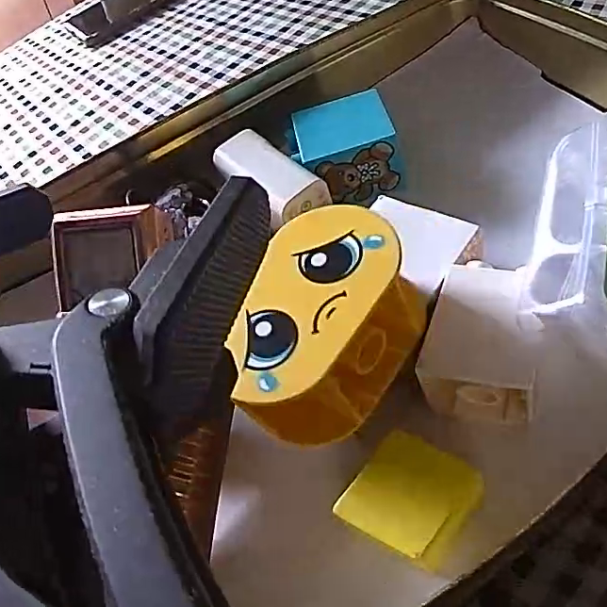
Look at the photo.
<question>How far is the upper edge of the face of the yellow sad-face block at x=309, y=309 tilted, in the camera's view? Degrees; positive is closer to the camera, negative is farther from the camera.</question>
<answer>-33</answer>
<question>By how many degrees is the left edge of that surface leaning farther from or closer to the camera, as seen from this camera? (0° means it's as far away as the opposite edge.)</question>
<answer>19° farther.</answer>
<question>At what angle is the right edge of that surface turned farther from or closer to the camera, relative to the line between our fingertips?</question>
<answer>7° closer.</answer>
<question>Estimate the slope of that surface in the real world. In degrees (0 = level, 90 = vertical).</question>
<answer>1°.</answer>
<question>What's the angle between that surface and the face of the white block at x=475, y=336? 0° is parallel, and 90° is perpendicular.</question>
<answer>2°.</answer>
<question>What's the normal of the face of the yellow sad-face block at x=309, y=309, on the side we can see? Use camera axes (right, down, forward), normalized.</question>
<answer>(-0.28, -0.54, -0.80)</answer>
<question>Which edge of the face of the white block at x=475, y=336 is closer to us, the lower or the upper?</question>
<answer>Lower.</answer>
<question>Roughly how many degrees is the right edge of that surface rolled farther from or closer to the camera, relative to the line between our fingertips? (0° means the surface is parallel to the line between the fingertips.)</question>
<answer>9° closer.</answer>
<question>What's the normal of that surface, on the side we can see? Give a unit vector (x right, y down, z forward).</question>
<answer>(-0.31, -0.54, -0.78)</answer>
